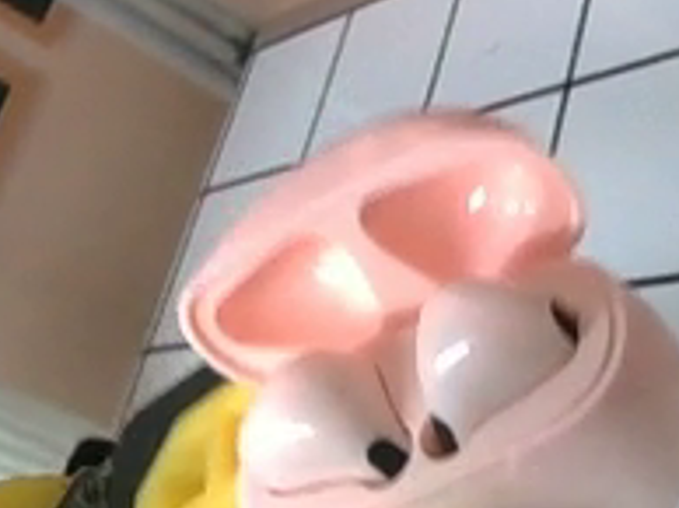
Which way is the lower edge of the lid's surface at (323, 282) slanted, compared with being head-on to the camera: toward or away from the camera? Away from the camera.
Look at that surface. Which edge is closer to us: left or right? The right edge.
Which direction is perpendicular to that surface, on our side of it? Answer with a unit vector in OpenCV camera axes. [-0.26, 0.33, -0.91]
